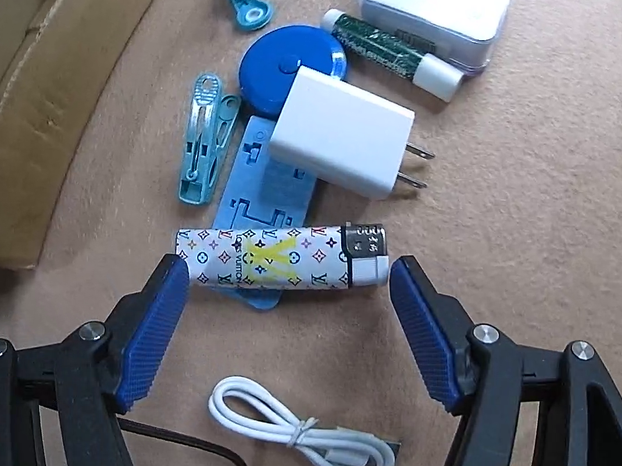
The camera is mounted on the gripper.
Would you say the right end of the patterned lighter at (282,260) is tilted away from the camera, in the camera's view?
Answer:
no
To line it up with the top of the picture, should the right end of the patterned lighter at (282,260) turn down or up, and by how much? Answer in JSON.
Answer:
{"turn": "down", "degrees": 2}
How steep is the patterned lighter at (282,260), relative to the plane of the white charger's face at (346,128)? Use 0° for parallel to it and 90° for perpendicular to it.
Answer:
13 degrees
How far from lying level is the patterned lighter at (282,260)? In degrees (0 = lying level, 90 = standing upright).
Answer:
3 degrees
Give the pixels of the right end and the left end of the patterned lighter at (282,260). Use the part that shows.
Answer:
(388,254) and (175,260)
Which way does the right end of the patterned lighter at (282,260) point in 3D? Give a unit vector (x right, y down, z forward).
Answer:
x=0.99, y=-0.05, z=-0.09
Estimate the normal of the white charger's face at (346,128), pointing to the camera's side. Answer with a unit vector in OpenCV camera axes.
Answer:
x=0.14, y=0.06, z=-0.99
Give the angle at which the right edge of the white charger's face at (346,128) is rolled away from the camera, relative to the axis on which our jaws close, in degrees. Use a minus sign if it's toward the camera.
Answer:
4
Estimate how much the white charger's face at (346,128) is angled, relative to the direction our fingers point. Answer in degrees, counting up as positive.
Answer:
22
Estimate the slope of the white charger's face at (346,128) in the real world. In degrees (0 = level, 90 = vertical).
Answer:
21 degrees
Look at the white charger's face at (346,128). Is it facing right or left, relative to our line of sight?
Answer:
right
